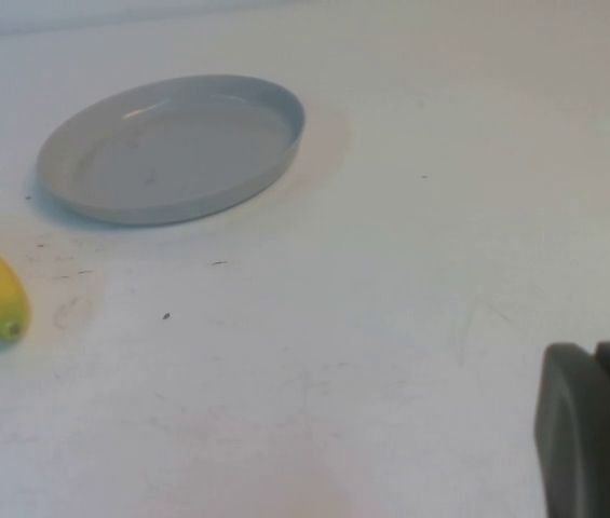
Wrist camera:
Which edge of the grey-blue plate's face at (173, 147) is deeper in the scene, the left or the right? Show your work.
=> Normal (right, down, forward): [-0.07, -0.75, -0.66]
Result: left
